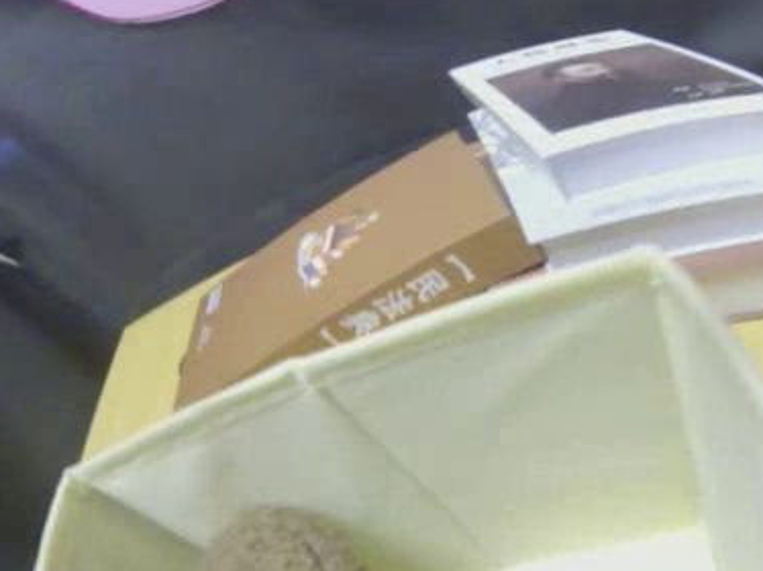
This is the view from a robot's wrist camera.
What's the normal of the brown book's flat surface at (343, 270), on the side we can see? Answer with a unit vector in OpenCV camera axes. x=-0.64, y=-0.62, z=-0.47
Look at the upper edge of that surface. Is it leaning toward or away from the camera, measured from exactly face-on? Away from the camera
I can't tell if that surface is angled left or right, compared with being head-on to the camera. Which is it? Left
